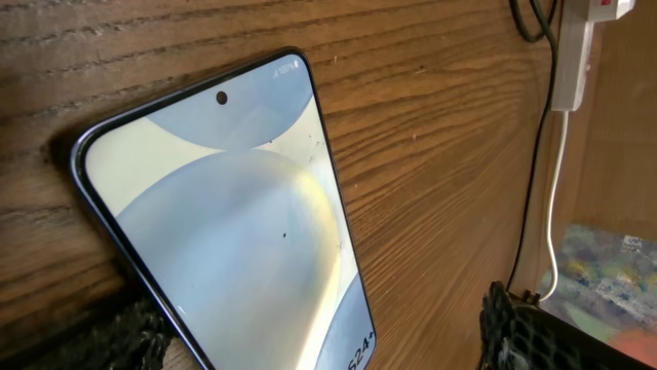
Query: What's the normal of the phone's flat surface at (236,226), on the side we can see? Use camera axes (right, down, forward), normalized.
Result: [0.75, 0.14, -0.65]
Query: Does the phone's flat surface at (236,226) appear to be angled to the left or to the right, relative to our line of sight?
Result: To the right.
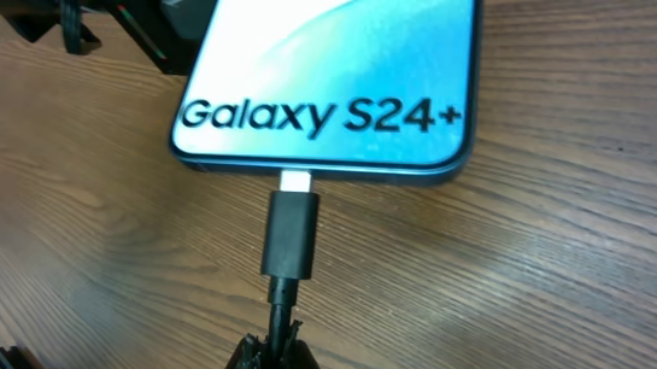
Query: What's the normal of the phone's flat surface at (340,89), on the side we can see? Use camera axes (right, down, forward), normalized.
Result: [-0.19, -0.41, -0.89]
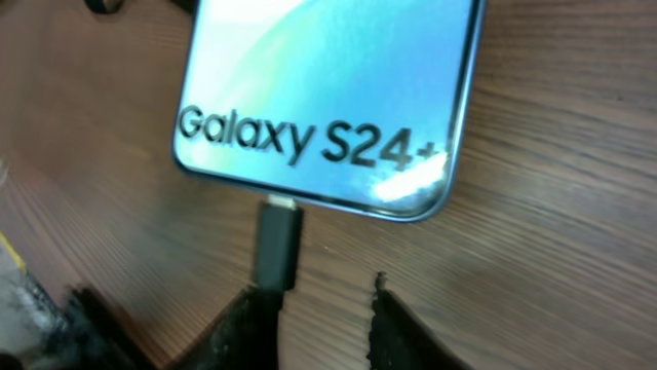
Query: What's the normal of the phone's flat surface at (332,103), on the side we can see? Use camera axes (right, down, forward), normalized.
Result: [-0.40, -0.05, -0.92]
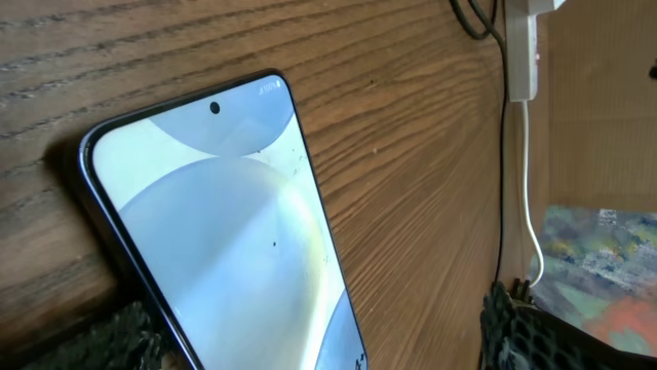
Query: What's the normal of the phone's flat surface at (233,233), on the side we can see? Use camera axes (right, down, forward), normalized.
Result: [0.79, 0.03, -0.61]
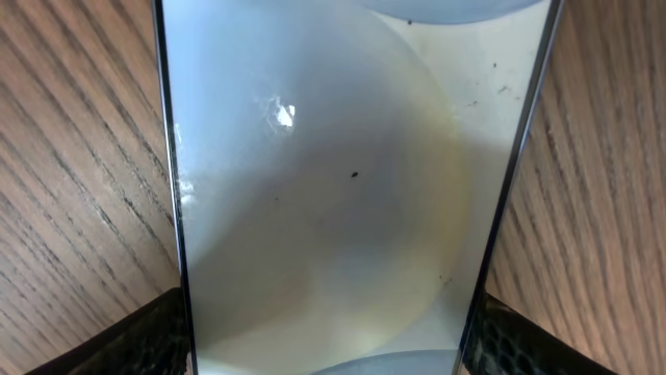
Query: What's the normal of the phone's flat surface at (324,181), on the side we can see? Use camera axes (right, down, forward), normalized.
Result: [-0.02, 0.27, -0.96]
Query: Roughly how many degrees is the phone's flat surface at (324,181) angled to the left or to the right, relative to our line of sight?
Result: To the left by 3 deg.
